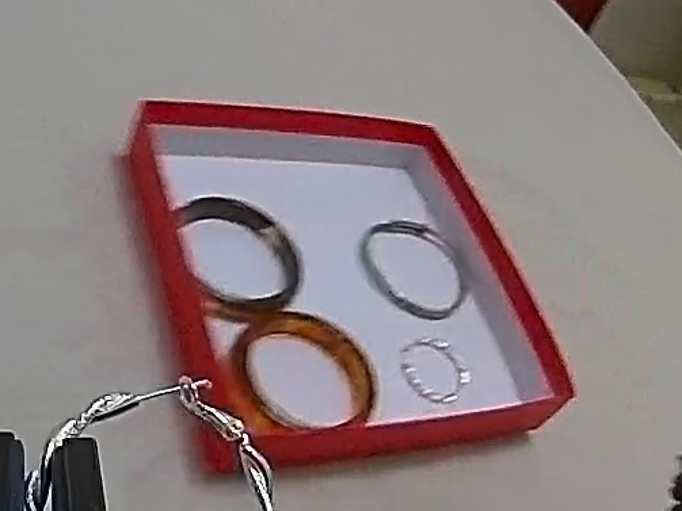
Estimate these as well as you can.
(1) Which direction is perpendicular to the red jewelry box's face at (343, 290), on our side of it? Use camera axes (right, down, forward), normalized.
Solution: (0.43, -0.62, -0.65)
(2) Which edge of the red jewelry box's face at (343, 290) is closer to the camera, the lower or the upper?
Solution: the lower edge
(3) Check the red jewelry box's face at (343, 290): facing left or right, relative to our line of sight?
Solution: right
